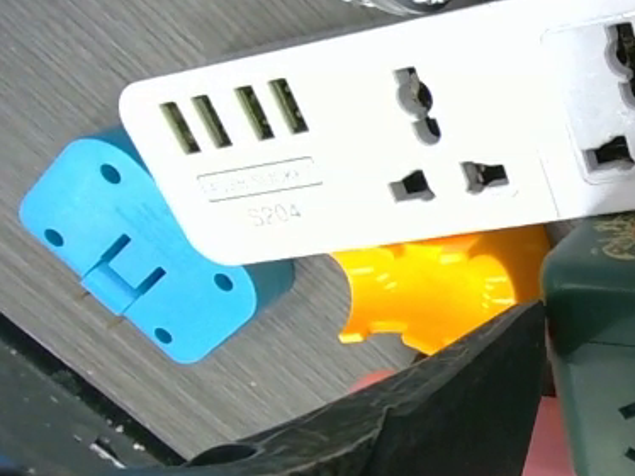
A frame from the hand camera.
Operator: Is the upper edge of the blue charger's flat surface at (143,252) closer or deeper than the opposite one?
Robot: Closer.
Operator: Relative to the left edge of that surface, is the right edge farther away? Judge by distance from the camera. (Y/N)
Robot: N
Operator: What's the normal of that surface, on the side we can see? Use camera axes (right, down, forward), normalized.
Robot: x=-0.57, y=0.44, z=-0.69
